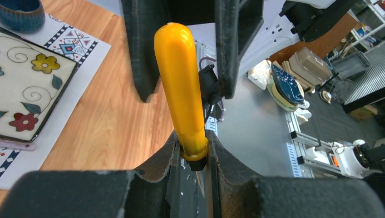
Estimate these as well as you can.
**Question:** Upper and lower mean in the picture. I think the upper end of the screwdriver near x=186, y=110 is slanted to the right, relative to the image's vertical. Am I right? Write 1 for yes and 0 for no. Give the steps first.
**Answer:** Ends: upper x=168, y=22; lower x=203, y=196
Result: 0

